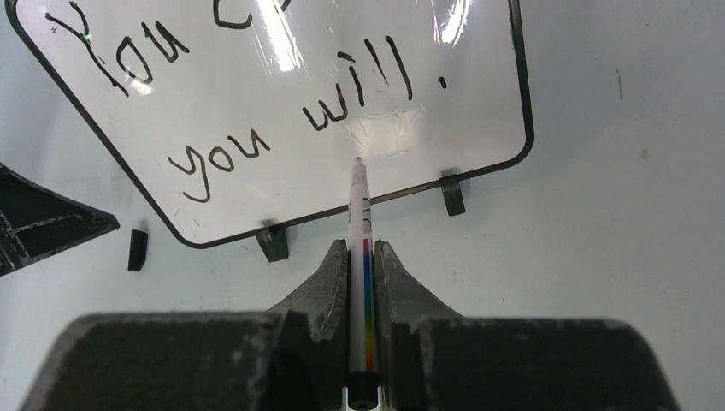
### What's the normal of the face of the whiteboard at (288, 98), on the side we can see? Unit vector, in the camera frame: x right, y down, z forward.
(-0.05, 0.56, -0.83)

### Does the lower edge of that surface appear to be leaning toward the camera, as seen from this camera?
No

